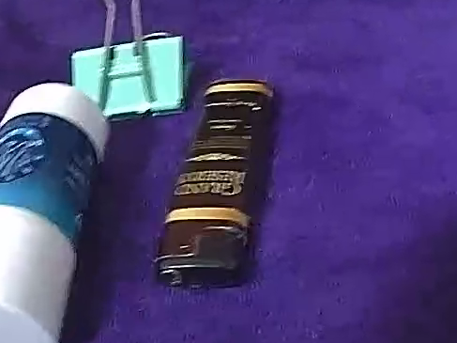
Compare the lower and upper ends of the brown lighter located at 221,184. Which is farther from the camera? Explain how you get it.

Ends: upper 251,79; lower 197,291
Axis, lower to upper (right, down, forward): x=0.17, y=-0.71, z=0.68
Result: The upper end

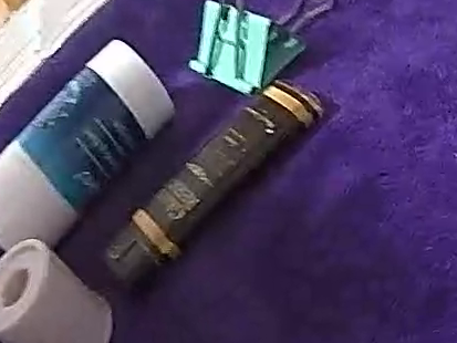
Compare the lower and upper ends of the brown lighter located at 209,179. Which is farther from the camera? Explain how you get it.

Ends: upper 309,85; lower 116,280
Axis, lower to upper (right, down, forward): x=0.72, y=-0.67, z=0.18
Result: The upper end

